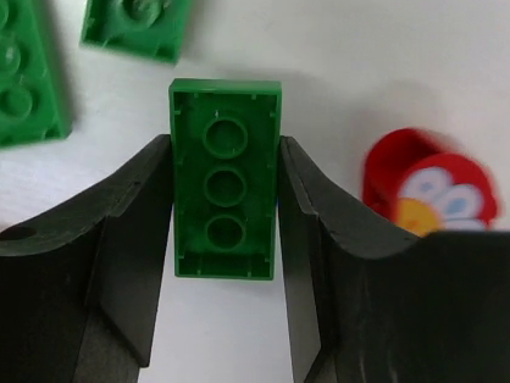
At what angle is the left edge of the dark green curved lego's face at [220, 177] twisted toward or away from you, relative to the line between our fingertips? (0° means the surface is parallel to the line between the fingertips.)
Toward by 1 deg.
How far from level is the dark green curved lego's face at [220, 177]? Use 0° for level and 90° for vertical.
5 deg.
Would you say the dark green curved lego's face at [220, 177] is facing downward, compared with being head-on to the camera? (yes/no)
Yes.
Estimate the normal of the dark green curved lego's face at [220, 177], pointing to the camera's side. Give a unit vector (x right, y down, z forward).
x=0.03, y=0.46, z=-0.88
